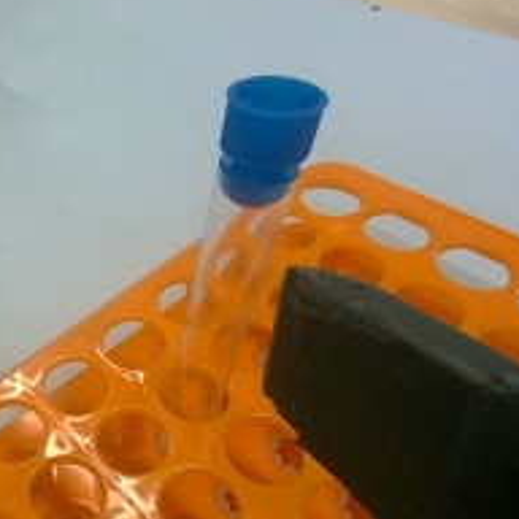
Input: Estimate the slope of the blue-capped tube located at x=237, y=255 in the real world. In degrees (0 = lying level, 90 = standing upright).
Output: 89°
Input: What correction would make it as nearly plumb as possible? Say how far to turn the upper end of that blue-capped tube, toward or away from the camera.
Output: turn it 1° toward the camera
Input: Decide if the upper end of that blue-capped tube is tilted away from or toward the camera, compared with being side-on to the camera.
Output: toward the camera
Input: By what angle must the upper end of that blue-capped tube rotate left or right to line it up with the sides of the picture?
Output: turn it 14° left
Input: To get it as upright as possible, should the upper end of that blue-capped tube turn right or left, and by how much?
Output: turn it 1° left
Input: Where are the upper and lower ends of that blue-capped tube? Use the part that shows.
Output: x=282, y=76 and x=196, y=418
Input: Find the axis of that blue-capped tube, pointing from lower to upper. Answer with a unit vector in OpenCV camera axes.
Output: (0.18, -0.71, -0.69)
